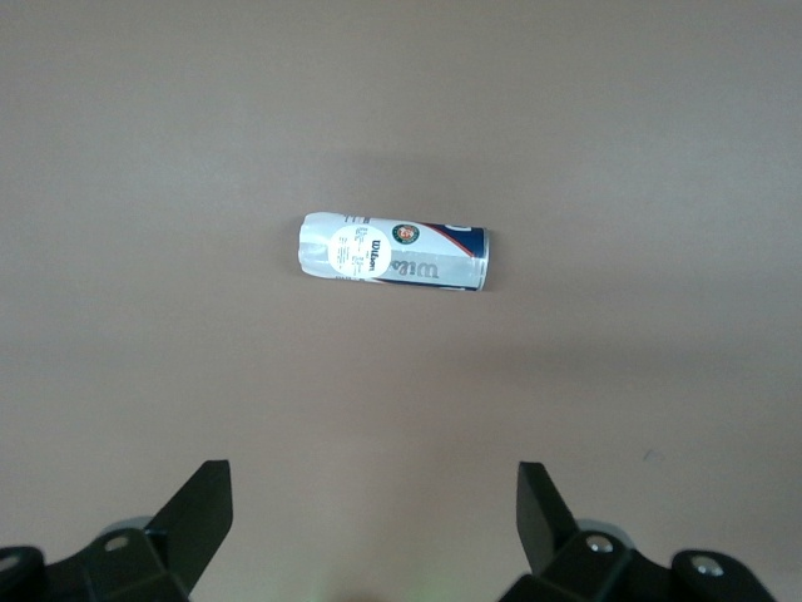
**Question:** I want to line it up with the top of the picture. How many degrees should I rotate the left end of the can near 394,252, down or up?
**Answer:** Turn it 6 degrees down.

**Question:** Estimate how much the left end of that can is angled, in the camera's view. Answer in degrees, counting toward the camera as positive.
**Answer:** -2

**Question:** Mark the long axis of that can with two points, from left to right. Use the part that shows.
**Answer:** 299,242 and 488,262

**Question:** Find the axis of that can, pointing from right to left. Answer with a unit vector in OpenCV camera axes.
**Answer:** [-0.99, -0.11, 0.01]

